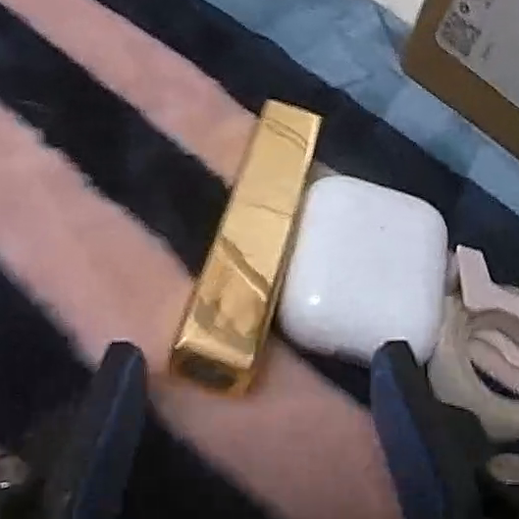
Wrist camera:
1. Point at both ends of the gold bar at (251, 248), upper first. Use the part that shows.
(294, 106) and (208, 389)
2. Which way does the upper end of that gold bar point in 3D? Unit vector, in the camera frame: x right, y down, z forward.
x=0.22, y=-0.76, z=0.61
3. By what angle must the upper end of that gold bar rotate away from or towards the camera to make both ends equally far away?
Turn it towards the camera by 41 degrees
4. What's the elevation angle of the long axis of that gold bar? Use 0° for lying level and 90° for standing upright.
2 degrees
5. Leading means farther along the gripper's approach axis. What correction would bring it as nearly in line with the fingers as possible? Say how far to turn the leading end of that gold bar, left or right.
Turn it left by 15 degrees
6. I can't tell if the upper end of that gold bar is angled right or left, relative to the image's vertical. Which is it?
Right
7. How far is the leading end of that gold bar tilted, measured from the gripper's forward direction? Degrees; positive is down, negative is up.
-31
